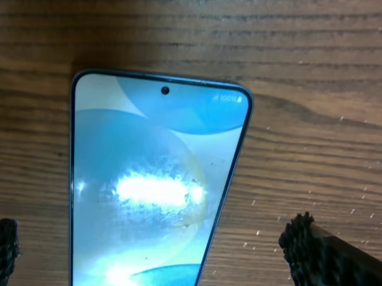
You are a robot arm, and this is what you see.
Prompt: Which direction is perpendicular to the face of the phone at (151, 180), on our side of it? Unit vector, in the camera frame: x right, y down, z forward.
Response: x=0.19, y=0.42, z=-0.89

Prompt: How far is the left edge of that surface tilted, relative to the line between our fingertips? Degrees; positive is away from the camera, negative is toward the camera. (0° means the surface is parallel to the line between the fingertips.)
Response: -2

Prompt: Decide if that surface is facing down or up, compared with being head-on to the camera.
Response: down

